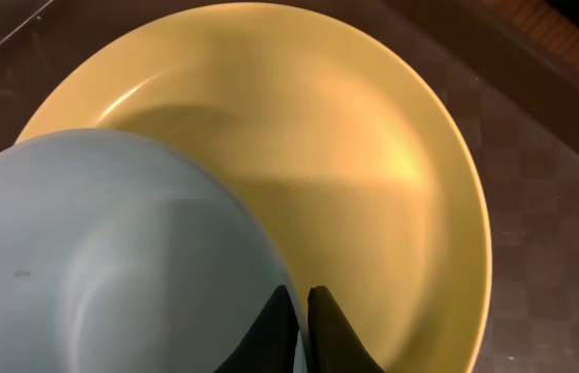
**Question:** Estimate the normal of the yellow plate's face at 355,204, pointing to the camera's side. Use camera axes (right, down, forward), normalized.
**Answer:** [-0.21, -0.16, -0.96]

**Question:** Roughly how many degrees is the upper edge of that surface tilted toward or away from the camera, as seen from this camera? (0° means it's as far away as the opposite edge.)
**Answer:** 6 degrees away from the camera

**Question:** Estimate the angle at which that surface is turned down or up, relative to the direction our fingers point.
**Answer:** 36 degrees up

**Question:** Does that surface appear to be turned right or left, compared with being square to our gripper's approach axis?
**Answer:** left

